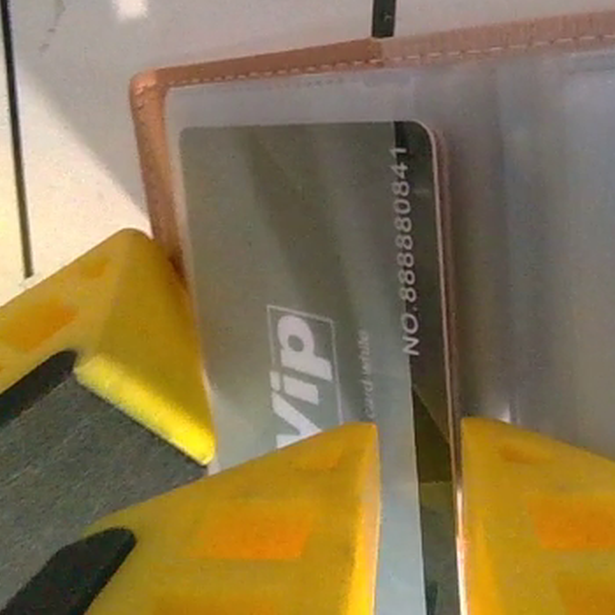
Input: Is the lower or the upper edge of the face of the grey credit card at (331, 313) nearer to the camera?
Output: The upper edge.
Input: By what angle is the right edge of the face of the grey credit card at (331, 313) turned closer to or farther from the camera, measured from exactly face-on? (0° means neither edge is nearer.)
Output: Closer to the camera by 38°.
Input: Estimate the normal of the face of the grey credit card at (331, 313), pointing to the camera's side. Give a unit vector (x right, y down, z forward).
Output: x=-0.62, y=0.28, z=-0.73
